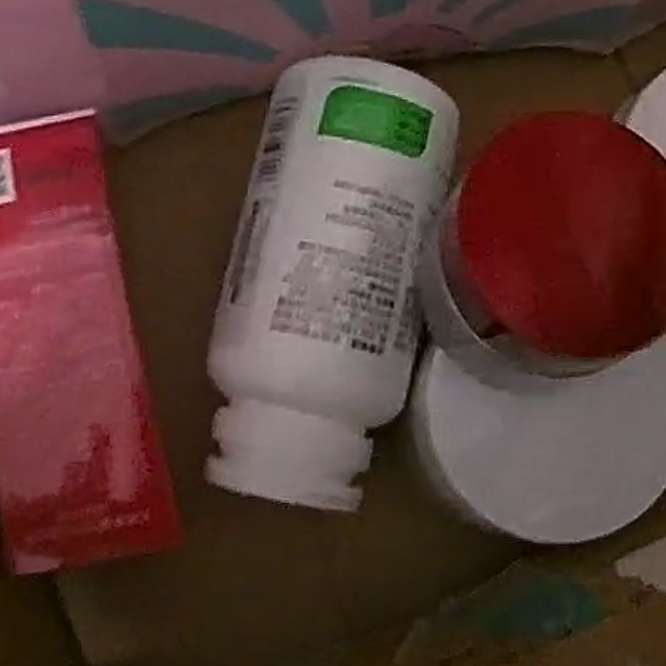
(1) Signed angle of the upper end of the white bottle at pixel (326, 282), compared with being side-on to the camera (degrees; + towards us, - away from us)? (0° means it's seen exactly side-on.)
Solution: -6
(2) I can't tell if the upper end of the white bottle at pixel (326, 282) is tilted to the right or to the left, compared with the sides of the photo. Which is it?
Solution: Right
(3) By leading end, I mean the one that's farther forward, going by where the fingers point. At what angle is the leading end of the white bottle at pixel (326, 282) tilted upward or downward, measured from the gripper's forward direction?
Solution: 63° up
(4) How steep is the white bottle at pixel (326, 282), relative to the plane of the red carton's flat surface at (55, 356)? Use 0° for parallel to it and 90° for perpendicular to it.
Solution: 5°
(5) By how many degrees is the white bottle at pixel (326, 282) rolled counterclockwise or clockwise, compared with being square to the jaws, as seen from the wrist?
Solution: 13° CW
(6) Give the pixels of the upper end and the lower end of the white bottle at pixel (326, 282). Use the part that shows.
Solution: (372, 59) and (279, 504)
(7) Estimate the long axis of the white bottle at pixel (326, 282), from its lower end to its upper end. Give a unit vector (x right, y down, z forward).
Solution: [0.20, -0.98, 0.04]
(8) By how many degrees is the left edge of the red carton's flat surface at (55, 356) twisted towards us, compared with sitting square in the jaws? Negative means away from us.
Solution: 8
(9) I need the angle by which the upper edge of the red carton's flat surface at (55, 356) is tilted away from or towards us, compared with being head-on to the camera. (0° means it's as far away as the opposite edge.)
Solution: 4° away
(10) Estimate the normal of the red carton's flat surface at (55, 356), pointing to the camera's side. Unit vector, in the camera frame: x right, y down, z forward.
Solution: [0.14, -0.09, -0.99]
